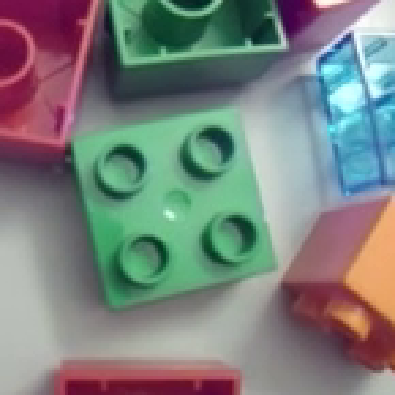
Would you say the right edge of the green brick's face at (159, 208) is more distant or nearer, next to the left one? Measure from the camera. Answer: more distant
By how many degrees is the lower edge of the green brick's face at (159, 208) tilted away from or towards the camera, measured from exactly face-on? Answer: 7 deg towards
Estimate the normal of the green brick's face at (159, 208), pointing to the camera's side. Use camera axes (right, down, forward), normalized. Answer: (0.22, -0.14, -0.96)
